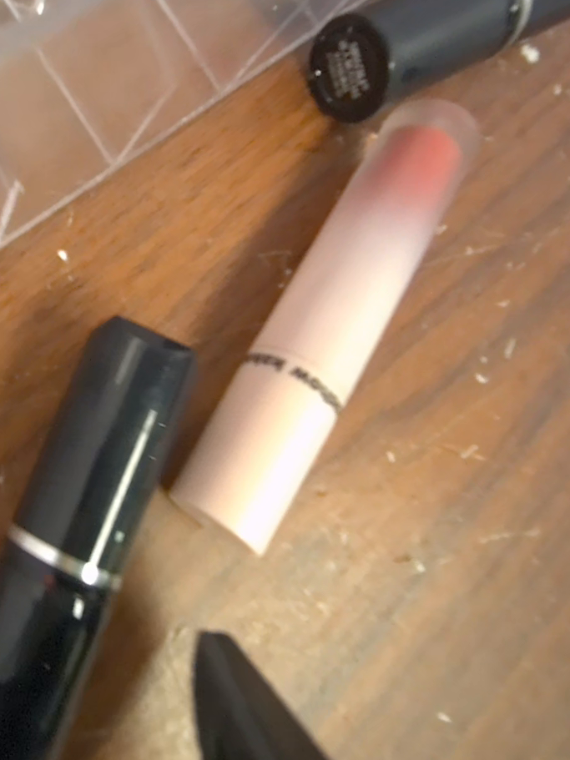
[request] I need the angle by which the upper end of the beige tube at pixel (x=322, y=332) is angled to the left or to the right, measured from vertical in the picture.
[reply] right by 28°
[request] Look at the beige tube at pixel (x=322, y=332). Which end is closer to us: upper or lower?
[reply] lower
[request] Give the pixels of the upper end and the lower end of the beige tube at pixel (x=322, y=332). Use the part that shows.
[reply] (x=448, y=102) and (x=215, y=531)
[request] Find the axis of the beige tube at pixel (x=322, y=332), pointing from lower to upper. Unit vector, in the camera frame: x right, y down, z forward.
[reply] (0.45, -0.81, 0.37)
